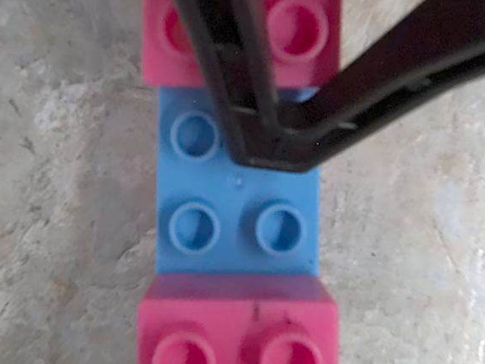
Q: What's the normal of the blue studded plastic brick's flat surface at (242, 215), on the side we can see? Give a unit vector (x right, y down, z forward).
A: x=-0.02, y=0.03, z=-1.00
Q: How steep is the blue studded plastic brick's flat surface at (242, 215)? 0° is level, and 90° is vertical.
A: 2°
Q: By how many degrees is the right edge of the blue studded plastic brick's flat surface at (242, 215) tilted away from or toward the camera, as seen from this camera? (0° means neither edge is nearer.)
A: toward by 1°
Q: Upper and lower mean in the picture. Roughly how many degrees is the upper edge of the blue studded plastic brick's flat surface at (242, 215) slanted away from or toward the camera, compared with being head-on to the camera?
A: toward by 5°
